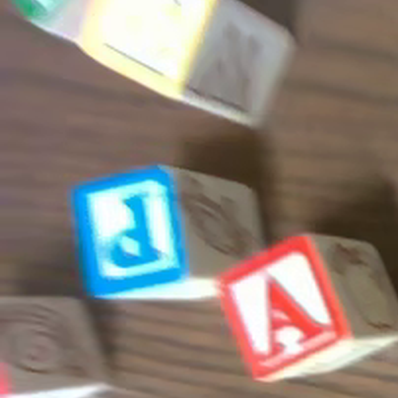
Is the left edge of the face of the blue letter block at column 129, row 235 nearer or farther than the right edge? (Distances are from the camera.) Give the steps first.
Normal (right, down, forward): (-0.68, -0.11, -0.73)
Result: Farther
